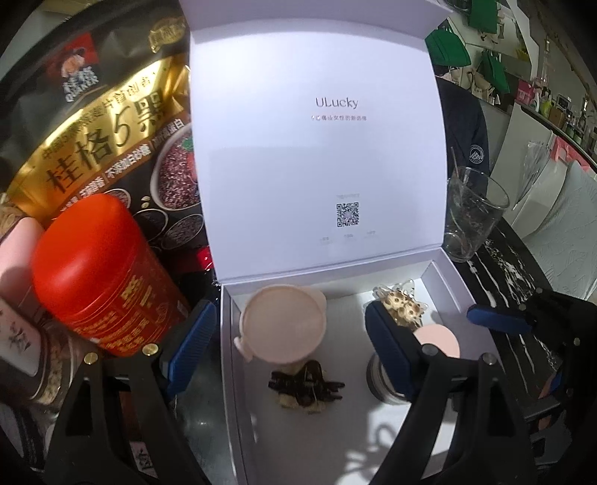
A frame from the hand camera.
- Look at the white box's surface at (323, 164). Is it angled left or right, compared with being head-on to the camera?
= right
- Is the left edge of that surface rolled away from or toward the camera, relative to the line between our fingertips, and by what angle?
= toward by 6°
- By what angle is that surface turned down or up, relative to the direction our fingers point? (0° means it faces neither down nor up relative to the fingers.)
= down by 2°
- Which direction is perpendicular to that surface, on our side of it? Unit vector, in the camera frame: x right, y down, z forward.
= x=0.15, y=0.31, z=-0.94
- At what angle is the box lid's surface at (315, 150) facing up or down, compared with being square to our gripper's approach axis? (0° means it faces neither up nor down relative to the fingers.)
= down by 2°
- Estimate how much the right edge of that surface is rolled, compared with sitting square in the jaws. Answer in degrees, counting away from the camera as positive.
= 6
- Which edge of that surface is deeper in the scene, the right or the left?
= right
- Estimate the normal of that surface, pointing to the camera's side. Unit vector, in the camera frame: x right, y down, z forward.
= x=0.15, y=0.31, z=-0.94
